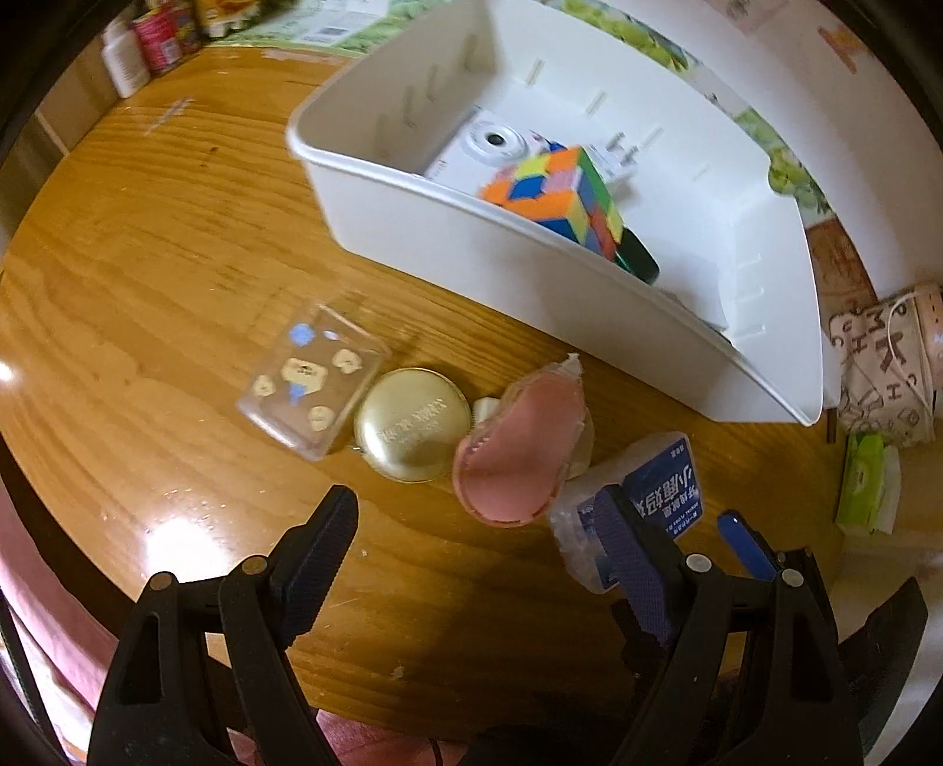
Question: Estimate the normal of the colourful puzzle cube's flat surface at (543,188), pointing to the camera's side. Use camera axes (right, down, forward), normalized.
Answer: [-0.55, -0.40, -0.73]

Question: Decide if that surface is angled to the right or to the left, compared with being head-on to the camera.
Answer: To the left.

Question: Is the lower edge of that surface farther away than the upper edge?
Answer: No.

